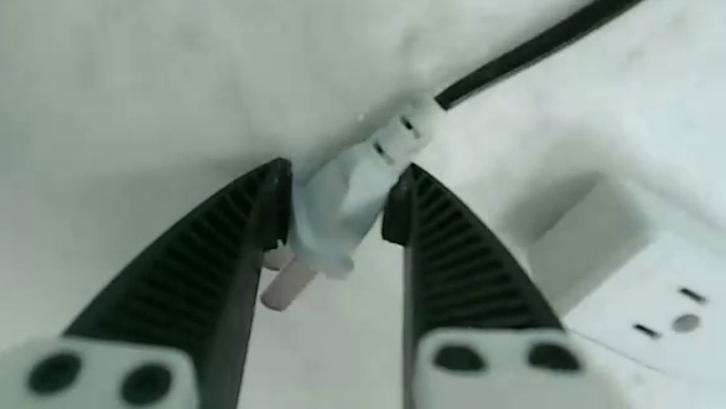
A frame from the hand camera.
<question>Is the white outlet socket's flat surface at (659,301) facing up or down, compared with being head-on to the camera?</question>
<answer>down</answer>
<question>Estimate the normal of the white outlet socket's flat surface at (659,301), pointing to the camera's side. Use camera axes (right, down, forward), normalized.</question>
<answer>(0.05, 0.59, -0.80)</answer>
